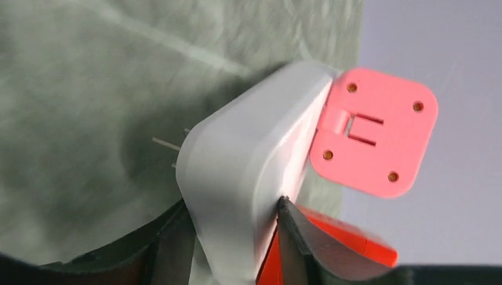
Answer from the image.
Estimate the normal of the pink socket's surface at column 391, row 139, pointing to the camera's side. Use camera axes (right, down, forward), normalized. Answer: (-0.29, -0.19, -0.94)
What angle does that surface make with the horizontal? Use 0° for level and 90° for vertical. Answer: 69°
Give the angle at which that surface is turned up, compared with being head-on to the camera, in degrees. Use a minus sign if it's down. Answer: 12
